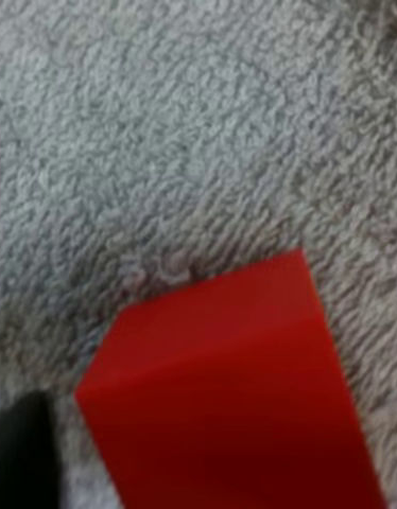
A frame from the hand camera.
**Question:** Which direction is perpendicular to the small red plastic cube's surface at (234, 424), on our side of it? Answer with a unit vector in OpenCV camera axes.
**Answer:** (-0.07, 0.26, -0.96)

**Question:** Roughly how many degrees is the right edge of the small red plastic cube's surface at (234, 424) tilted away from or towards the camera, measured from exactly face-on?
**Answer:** 1 degree towards

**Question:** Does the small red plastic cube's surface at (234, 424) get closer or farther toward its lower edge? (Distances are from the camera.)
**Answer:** farther

